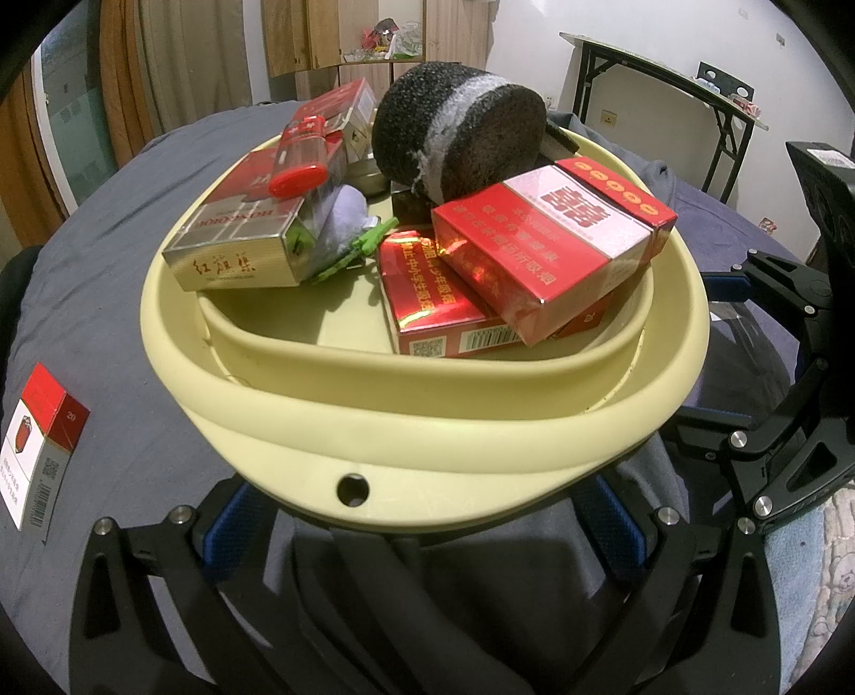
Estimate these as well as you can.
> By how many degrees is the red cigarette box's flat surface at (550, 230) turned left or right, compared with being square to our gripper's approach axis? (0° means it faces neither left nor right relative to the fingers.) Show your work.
Normal (right, down, forward): (-0.04, -0.51, -0.86)
Fingers: (-0.02, -0.25, 0.97)
Result: 5 degrees left
